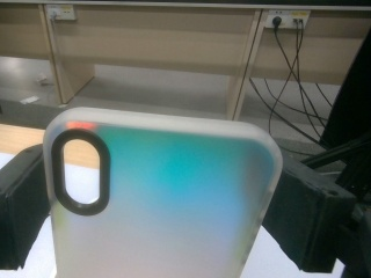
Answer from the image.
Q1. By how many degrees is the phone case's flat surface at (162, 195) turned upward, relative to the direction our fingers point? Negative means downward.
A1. -7

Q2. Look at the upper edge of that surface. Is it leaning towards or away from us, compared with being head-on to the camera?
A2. Towards us.

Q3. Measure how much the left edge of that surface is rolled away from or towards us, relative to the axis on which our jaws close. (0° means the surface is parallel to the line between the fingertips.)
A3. Away from us by 4°.

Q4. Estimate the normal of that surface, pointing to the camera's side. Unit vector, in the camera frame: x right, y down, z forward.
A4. (0.14, 0.42, -0.90)

